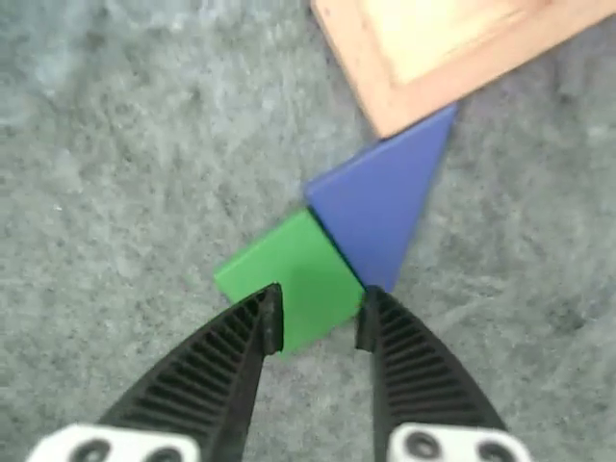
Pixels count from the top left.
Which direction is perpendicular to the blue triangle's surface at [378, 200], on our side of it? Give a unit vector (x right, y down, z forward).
(0.03, 0.33, -0.94)
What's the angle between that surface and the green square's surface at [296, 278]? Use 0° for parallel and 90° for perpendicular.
1°
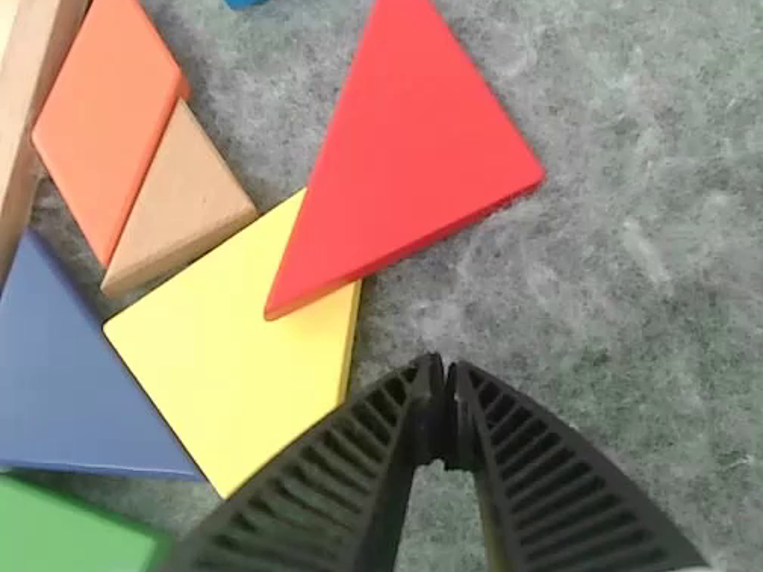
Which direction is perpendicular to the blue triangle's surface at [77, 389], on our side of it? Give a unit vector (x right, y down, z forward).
(-0.09, -0.29, -0.95)
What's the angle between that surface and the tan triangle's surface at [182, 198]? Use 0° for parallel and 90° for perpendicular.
0°
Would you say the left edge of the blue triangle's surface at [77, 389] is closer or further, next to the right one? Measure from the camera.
further
